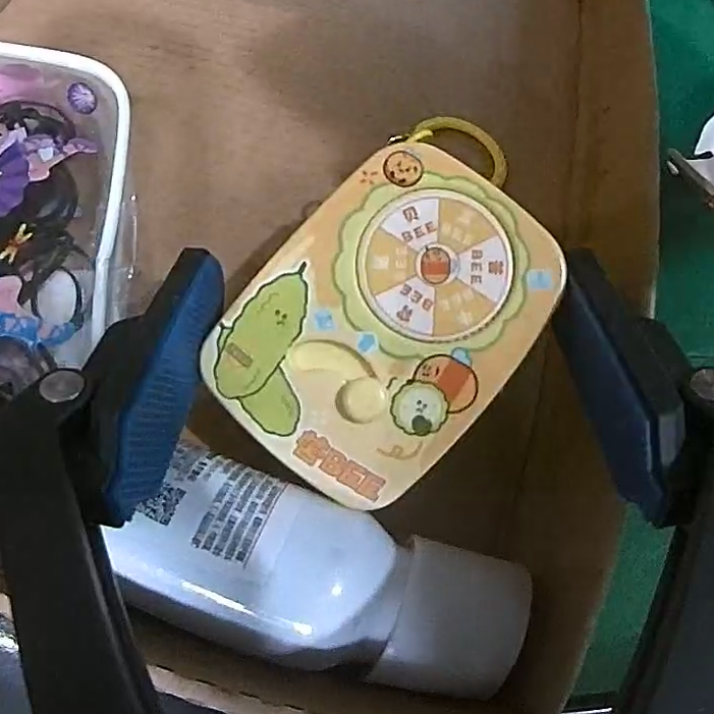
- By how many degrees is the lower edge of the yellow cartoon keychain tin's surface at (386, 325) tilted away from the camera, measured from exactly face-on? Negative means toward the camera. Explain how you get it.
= Normal (right, down, forward): [-0.04, -0.12, -0.99]
Result: -10
